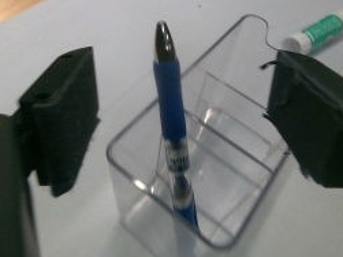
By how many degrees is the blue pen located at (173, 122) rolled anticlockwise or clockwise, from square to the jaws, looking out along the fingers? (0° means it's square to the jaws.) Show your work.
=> Ends: lower (186, 227); upper (160, 22)
Axis, upper to lower (right, down, forward): (0.11, 0.86, 0.50)
Fingers: (-0.02, -0.40, 0.92)
Result: Anticlockwise by 7 degrees
